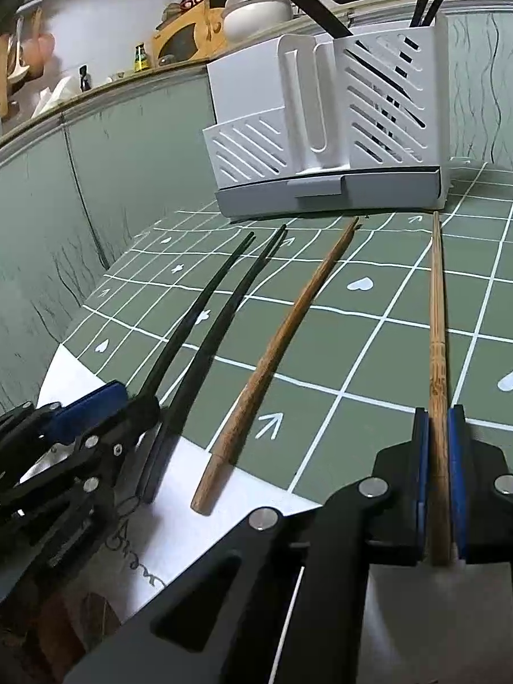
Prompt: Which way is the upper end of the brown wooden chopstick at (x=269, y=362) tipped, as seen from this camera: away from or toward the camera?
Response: away

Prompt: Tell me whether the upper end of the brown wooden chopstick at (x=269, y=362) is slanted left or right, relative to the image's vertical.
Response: right

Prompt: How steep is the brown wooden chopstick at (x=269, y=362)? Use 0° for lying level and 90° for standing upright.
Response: 1 degree

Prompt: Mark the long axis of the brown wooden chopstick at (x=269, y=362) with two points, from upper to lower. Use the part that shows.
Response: (x=358, y=218) and (x=200, y=513)

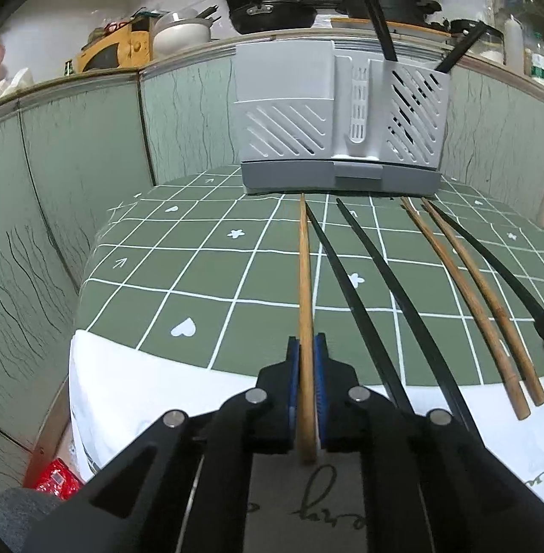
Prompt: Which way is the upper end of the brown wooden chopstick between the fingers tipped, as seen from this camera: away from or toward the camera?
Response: away

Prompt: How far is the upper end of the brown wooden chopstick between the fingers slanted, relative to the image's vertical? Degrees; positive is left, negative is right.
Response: 1

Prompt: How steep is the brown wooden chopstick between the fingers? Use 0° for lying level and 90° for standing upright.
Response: 1 degree

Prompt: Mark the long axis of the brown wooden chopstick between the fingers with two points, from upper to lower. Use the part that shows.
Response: (x=302, y=193) and (x=308, y=462)

